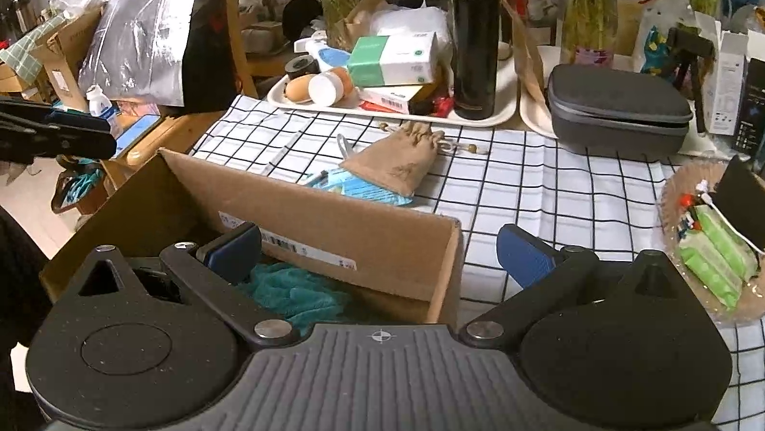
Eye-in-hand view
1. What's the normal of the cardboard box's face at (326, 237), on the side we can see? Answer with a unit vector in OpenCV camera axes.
[-0.38, 0.63, -0.67]
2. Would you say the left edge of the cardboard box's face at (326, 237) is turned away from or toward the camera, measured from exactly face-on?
Away.
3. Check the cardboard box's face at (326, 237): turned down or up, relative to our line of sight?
Down.
